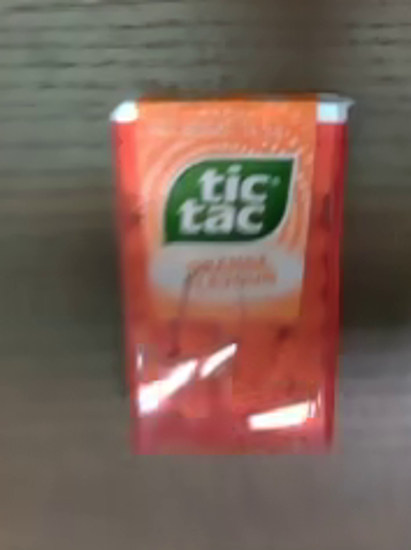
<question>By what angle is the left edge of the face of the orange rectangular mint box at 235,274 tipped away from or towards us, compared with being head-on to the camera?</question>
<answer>away by 1 deg</answer>
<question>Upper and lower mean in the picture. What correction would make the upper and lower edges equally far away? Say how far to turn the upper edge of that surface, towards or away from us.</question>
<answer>turn it away from us by 20 deg</answer>
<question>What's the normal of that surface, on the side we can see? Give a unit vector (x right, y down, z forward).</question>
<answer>(-0.05, 0.34, -0.94)</answer>
